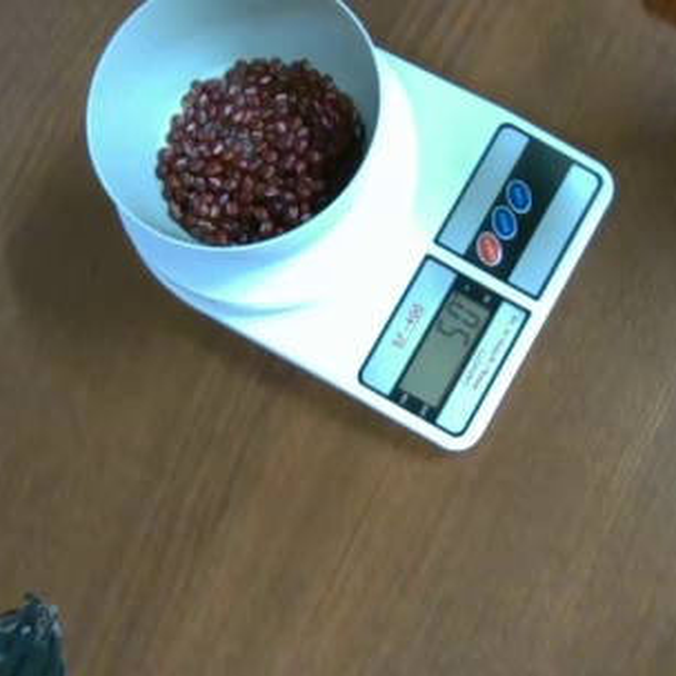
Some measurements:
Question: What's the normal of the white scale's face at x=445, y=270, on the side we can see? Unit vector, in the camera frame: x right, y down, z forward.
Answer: (-0.07, -0.17, -0.98)

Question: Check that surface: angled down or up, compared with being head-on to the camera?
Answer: Up.

